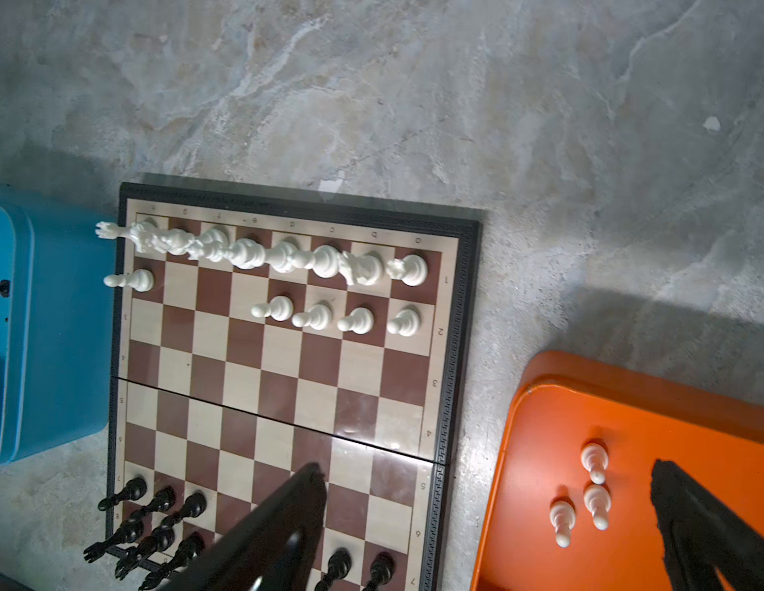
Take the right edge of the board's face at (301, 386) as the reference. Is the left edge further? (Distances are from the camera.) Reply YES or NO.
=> YES
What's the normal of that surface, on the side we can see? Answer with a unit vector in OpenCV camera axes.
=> (-0.48, 0.05, -0.87)
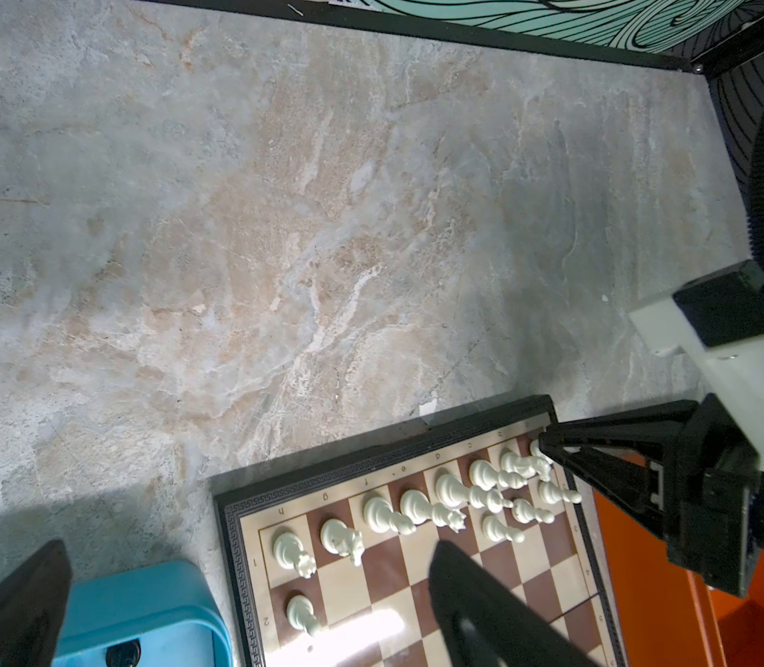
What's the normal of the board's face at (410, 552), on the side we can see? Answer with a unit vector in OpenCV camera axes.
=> (0.60, -0.19, -0.78)
